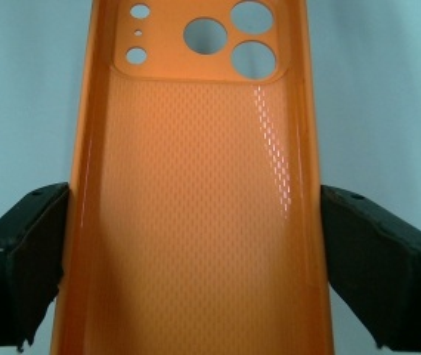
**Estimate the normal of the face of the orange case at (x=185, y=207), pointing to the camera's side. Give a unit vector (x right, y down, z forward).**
[0.14, -0.27, -0.95]

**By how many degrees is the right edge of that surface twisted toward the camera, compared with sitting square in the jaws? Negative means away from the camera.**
1

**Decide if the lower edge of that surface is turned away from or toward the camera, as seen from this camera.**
Toward the camera.

